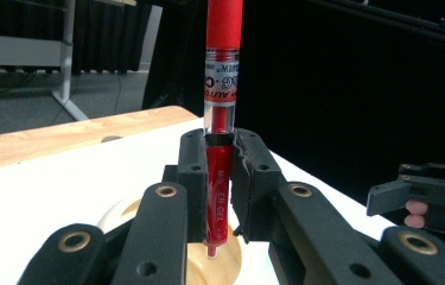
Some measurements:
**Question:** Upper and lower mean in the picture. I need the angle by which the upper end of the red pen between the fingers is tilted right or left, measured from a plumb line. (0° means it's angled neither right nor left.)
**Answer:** 19 degrees left.

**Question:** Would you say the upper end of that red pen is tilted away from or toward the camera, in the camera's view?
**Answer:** Toward.

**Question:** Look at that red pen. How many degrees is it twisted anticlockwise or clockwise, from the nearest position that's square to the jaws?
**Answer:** 0 degrees.

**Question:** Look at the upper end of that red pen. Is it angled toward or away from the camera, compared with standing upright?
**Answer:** Away.

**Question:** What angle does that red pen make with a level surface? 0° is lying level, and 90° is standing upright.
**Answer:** 68 degrees.

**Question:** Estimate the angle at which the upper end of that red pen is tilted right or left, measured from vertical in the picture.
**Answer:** 2 degrees right.

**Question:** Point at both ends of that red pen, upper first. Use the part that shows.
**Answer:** (223, 0) and (216, 257)

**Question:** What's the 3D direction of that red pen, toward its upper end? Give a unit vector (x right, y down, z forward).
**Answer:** (0.03, -0.97, -0.25)

